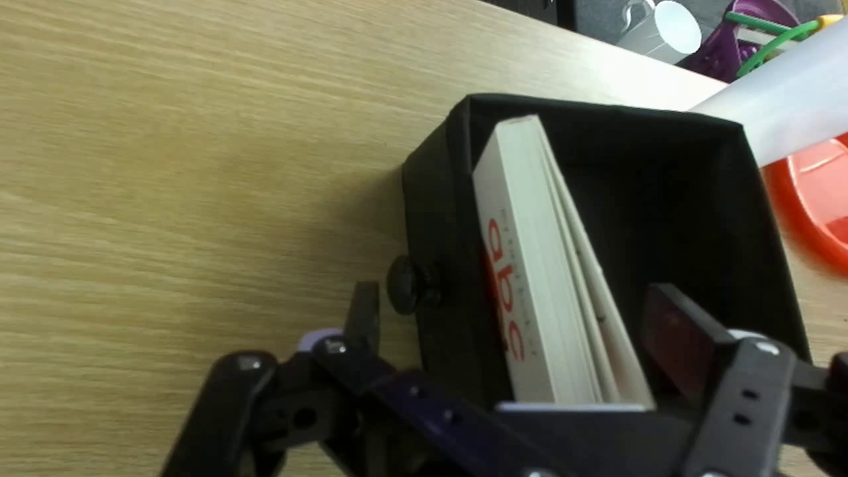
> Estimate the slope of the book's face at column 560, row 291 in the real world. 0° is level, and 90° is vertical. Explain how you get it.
Normal (right, down, forward): [-0.03, -0.15, -0.99]
Up: [0.38, -0.25, -0.89]
Result: 25°
